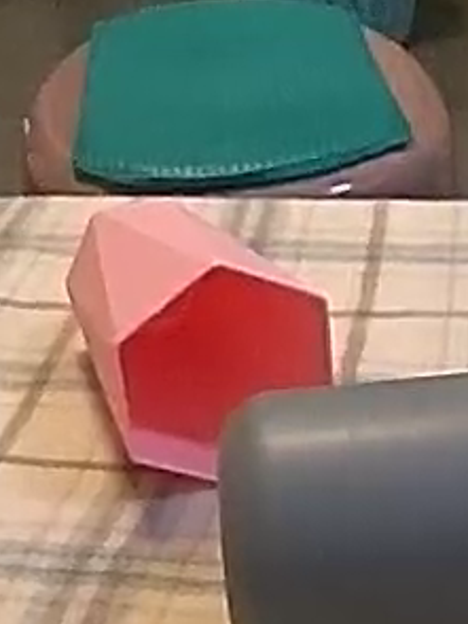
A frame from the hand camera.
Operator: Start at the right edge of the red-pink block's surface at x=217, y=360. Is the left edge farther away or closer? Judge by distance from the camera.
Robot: closer
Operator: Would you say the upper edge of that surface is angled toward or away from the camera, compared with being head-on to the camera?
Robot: toward the camera
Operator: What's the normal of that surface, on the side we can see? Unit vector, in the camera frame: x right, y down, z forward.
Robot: [0.29, 0.36, -0.89]
